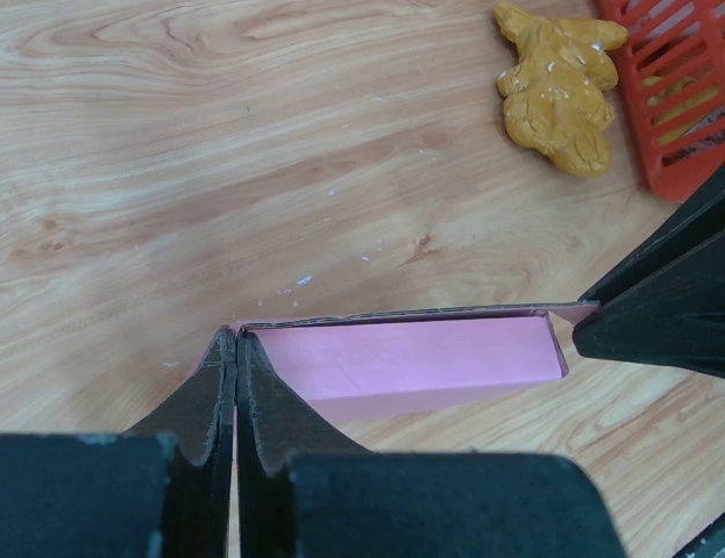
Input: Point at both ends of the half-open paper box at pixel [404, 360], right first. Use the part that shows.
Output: [604, 349] and [239, 368]
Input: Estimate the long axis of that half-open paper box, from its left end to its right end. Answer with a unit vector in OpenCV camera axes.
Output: (0.88, 0.00, 0.47)
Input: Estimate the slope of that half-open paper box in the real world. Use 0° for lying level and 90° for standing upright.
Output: 0 degrees
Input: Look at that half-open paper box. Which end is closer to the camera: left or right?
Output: the left end
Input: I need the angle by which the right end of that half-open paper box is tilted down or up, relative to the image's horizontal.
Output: 3 degrees up
